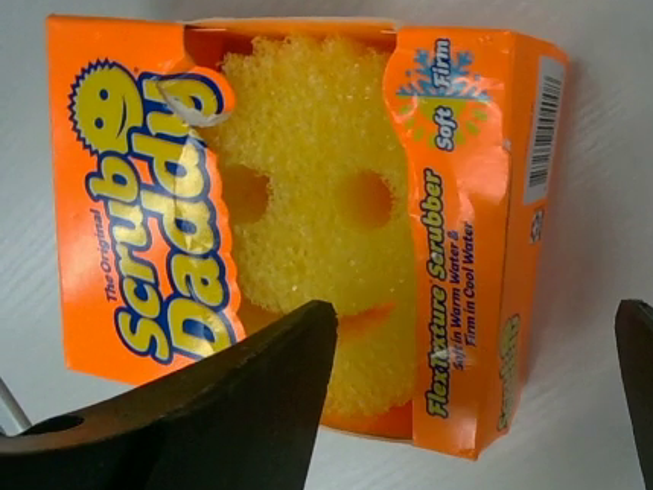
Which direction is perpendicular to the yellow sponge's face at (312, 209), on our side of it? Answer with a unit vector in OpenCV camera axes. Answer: (-0.48, 0.17, -0.86)
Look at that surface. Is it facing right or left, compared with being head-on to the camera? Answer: Left
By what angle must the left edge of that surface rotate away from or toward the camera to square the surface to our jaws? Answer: Turn it toward the camera by 15°
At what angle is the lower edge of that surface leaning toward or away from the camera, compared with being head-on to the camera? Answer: Away from the camera by 8°
